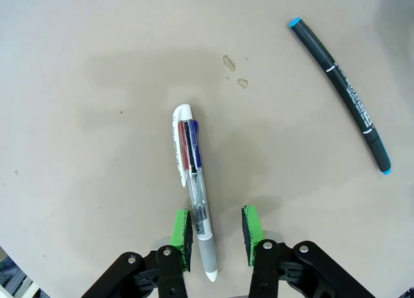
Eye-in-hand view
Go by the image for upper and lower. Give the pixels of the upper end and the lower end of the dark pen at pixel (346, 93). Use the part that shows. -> (294, 19) and (387, 174)
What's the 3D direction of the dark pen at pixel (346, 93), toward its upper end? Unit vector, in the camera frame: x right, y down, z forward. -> x=-0.68, y=-0.70, z=-0.22
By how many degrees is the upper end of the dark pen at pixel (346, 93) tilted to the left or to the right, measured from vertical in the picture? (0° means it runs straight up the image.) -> Left by 31°
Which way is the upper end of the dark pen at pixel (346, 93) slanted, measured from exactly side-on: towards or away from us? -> Towards
